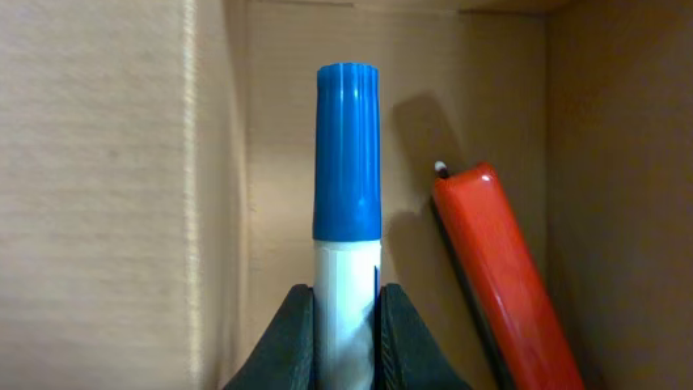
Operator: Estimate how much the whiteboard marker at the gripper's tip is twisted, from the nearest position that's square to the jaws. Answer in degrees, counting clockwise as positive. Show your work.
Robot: Ends: upper (348,63); lower (341,388)
Axis, lower to upper (right, down, forward): x=0.02, y=-1.00, z=0.09
Fingers: x=0.01, y=-0.52, z=0.85
Result: 1
